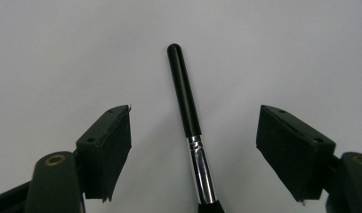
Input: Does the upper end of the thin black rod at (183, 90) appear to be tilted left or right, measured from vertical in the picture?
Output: Left
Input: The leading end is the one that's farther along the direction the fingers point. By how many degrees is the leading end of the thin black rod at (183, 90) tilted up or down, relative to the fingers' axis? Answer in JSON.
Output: {"direction": "up", "degrees": 61}
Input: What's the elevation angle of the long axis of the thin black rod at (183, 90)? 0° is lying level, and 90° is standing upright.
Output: 1 degree
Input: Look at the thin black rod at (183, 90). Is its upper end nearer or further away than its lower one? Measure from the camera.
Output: Further away
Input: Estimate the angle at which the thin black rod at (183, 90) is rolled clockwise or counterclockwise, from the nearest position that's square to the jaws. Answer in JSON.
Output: {"direction": "counterclockwise", "degrees": 14}
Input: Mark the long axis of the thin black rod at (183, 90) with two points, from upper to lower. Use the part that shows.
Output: (172, 44) and (194, 136)
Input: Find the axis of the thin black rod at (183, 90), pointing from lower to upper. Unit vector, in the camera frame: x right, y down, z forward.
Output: x=-0.23, y=-0.96, z=0.18
